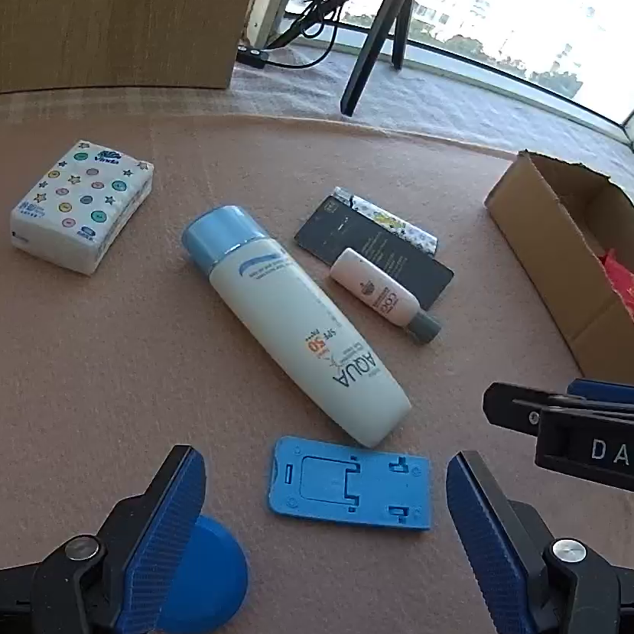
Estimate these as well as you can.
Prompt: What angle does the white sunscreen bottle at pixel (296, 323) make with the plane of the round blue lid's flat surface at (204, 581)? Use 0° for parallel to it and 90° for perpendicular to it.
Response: 2°

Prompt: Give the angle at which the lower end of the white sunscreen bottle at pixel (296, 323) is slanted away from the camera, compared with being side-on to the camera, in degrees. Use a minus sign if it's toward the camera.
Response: -14

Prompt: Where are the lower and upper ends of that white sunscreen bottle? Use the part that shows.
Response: (390, 433) and (203, 212)

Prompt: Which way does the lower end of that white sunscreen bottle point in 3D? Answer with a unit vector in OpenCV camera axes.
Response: [0.64, 0.74, -0.20]

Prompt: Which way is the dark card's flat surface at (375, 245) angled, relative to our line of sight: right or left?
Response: right

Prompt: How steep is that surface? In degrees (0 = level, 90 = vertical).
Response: 10°

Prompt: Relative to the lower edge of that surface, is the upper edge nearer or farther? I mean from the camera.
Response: farther

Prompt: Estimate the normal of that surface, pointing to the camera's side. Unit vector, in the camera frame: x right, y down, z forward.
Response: [0.25, -0.45, -0.86]

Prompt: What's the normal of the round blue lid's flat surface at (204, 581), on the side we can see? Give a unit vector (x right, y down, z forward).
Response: [0.37, -0.55, -0.75]

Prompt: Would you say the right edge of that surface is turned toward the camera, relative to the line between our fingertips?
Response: no

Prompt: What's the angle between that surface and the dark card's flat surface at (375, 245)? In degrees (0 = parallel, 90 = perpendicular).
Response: 11°

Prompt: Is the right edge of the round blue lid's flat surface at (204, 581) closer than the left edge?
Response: no

